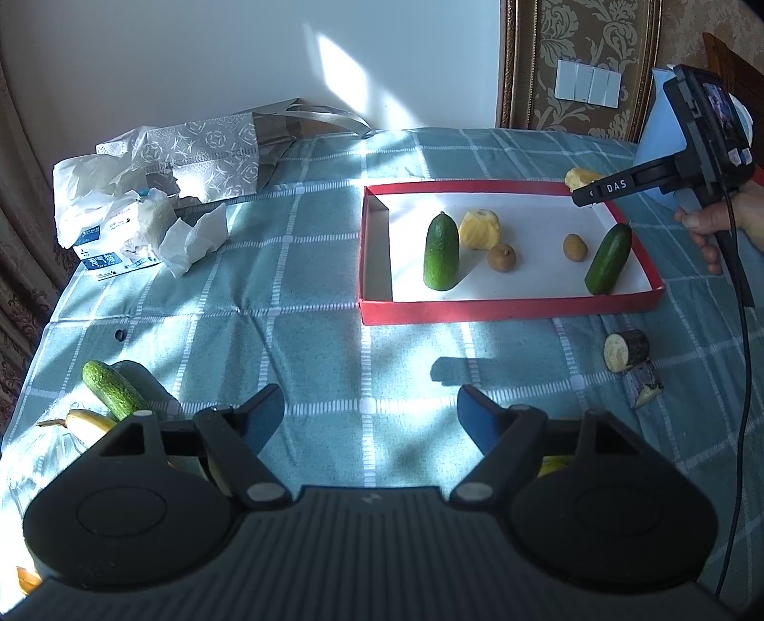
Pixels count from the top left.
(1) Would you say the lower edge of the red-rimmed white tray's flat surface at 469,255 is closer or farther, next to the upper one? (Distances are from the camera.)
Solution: Closer.
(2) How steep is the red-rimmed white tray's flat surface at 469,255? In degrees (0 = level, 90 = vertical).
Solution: 1 degree.
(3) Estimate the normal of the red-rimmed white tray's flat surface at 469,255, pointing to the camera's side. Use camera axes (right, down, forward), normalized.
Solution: x=-0.06, y=-0.61, z=-0.79
